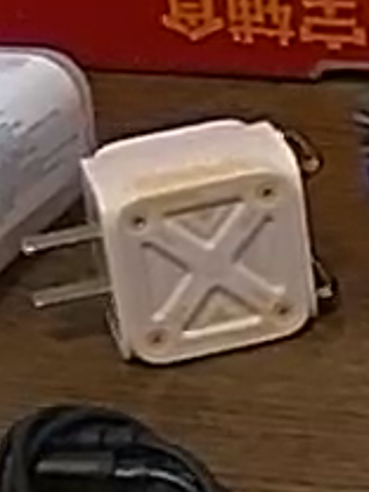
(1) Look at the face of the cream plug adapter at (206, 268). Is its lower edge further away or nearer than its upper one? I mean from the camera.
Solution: Further away
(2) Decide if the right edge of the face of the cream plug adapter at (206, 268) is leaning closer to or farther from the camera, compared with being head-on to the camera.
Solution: Farther
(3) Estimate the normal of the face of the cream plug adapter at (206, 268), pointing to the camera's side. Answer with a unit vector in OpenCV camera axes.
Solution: x=0.20, y=0.39, z=-0.90
